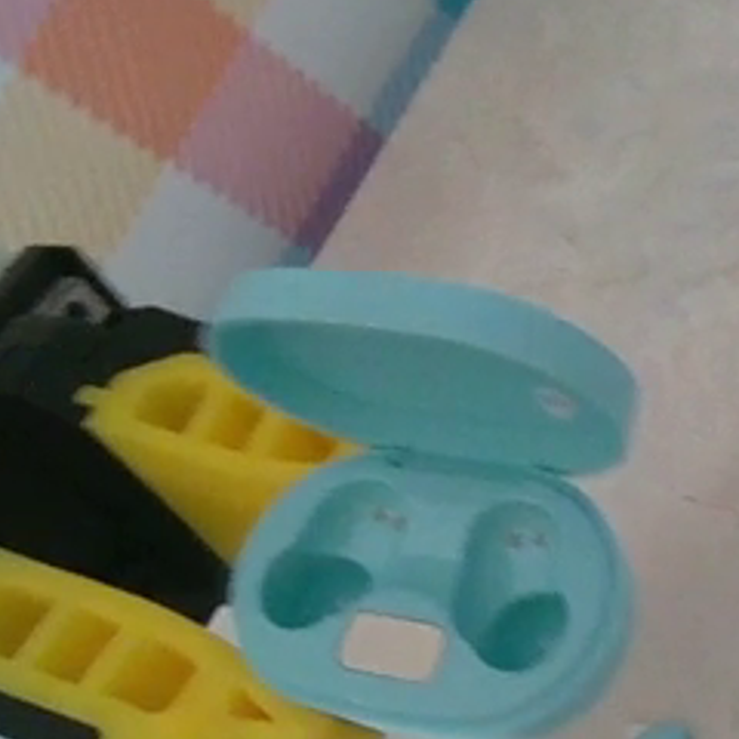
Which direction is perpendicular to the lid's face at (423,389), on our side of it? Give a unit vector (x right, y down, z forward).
[-0.35, 0.84, -0.42]
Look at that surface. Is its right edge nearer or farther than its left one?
nearer
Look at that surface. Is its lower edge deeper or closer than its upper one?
deeper
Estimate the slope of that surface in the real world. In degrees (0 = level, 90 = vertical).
82 degrees
